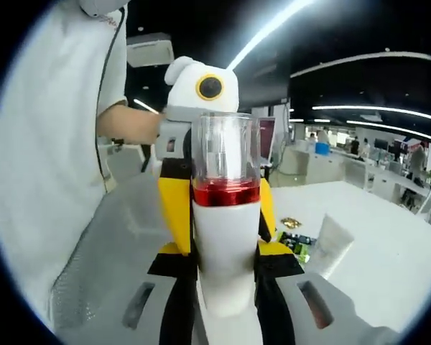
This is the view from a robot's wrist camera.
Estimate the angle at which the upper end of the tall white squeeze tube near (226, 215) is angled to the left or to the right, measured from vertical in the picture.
Left by 2°
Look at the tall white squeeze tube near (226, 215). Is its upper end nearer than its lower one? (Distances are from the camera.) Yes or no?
Yes
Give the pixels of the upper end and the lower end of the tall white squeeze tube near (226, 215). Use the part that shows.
(223, 112) and (229, 316)
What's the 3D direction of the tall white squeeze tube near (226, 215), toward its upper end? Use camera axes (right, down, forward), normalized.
[-0.03, -0.99, -0.12]
